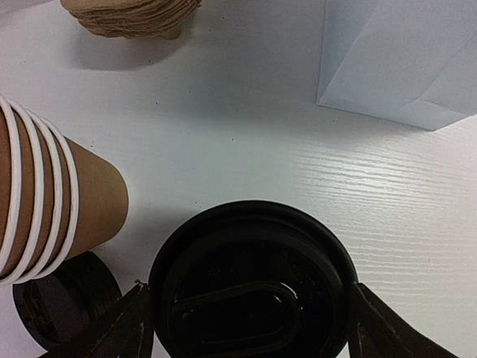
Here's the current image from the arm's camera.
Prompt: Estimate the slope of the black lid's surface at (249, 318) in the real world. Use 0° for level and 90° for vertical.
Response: 1°.

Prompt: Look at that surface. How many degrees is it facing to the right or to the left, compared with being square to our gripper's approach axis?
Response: 0°.

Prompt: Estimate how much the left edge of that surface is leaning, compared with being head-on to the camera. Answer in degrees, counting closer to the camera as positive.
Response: -1

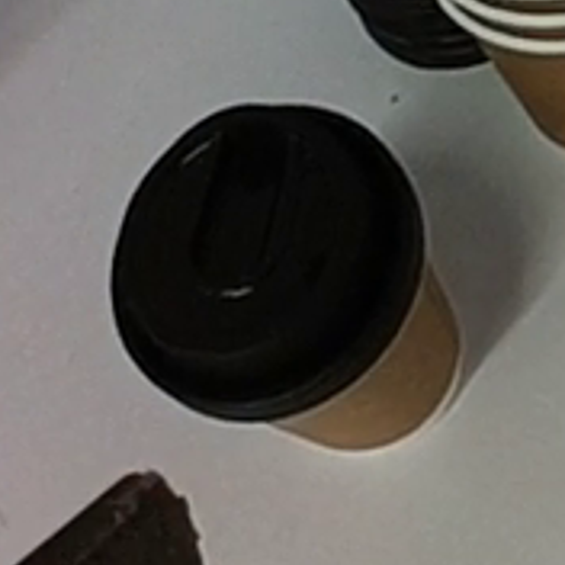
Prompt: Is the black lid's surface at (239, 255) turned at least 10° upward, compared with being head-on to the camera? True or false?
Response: True.

